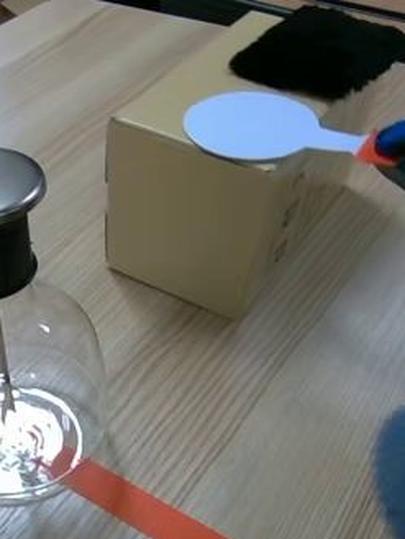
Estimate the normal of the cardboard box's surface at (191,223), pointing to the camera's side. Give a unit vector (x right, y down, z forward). (-0.46, 0.52, -0.73)
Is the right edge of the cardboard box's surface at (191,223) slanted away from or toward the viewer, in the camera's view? Toward
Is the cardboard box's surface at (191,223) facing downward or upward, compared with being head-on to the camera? Down
